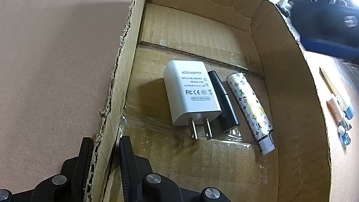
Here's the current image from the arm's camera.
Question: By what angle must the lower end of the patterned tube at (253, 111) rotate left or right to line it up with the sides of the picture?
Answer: turn it left by 25 degrees

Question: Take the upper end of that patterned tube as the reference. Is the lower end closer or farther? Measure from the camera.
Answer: closer

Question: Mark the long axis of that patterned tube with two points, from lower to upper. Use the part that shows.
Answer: (269, 152) and (232, 72)

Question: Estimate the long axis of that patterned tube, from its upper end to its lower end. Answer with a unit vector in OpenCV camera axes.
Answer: (0.35, 0.84, -0.42)

